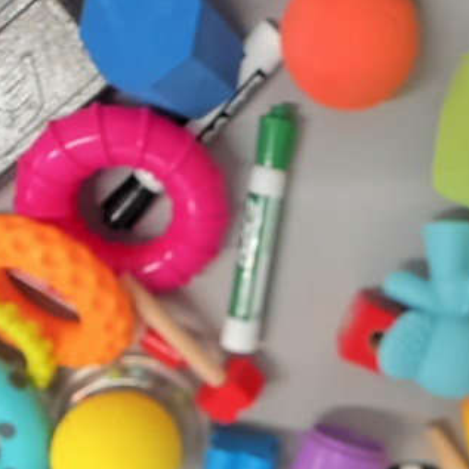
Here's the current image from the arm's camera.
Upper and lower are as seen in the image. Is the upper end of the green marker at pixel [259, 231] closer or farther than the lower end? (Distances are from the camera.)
Closer.

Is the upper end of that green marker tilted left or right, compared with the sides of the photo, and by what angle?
Right by 10 degrees.

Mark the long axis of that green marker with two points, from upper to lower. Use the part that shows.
[281, 103] and [238, 353]

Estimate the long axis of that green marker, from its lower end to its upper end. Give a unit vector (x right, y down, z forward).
x=0.17, y=-0.97, z=-0.18

